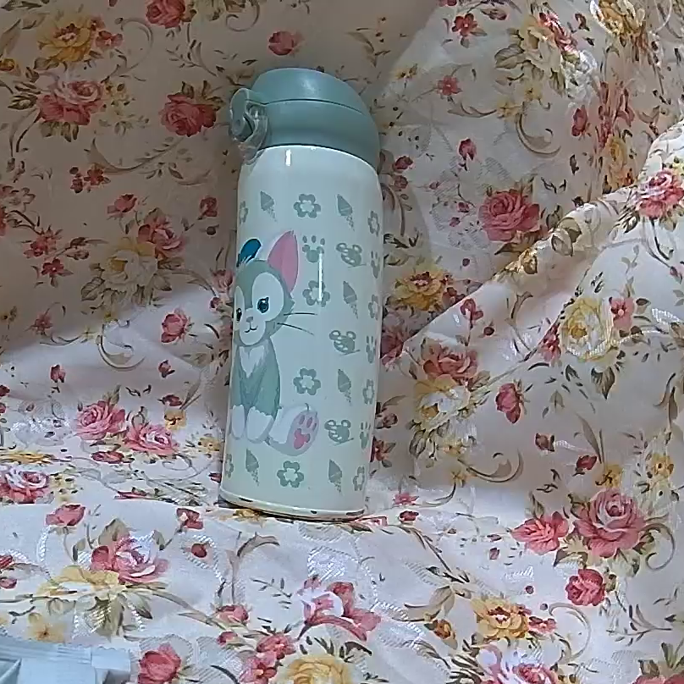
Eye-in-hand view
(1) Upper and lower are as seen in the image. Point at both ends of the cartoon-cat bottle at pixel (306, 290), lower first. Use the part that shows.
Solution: (295, 517) and (294, 67)
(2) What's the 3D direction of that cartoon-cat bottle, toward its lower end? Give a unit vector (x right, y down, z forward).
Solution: x=-0.05, y=0.99, z=-0.11
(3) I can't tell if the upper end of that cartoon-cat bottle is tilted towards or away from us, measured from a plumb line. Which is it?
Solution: Away from us.
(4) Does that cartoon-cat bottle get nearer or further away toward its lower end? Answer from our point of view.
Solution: Nearer.
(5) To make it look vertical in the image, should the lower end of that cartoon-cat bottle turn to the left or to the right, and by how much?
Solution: 0°.
